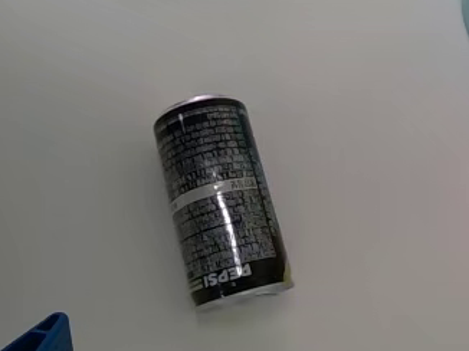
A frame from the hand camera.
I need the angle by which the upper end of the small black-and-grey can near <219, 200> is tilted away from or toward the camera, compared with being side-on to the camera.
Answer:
17° away from the camera
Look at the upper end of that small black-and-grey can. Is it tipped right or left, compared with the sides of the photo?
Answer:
Left
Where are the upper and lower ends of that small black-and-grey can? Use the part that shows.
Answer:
<193, 99> and <245, 301>
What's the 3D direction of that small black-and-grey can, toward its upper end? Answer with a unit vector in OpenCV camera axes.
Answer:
x=-0.25, y=-0.92, z=0.31
